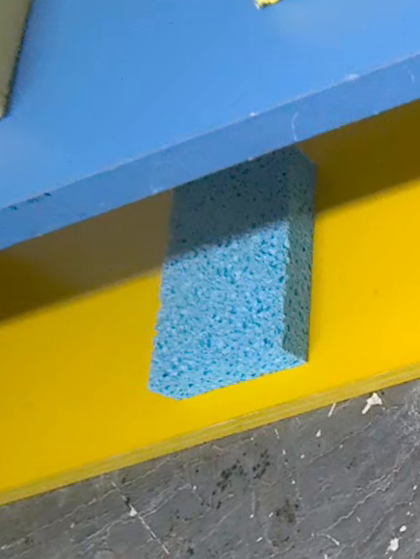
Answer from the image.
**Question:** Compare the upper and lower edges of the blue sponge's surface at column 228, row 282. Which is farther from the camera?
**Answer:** the upper edge

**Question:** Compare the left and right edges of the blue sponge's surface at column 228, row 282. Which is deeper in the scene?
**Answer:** the left edge

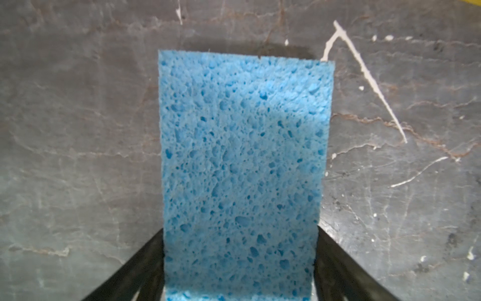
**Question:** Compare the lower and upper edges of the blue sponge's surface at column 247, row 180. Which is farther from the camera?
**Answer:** the lower edge

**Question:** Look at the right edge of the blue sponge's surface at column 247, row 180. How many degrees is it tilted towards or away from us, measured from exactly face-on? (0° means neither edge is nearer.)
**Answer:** 3 deg away from us

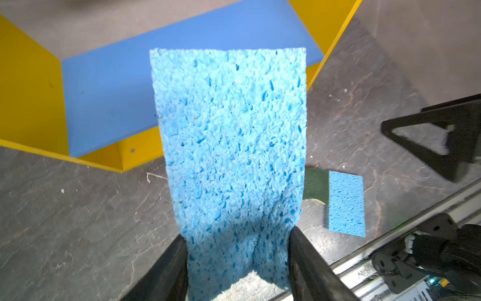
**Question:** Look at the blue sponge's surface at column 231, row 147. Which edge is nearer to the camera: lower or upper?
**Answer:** the upper edge

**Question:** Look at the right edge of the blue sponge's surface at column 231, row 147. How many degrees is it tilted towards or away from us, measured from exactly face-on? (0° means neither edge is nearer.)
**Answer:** 5 deg away from us

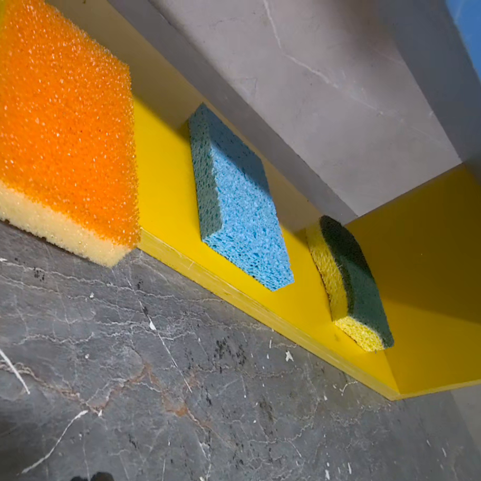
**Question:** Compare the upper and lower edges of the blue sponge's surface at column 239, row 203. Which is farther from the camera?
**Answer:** the upper edge

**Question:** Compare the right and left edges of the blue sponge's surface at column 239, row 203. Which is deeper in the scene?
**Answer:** the right edge

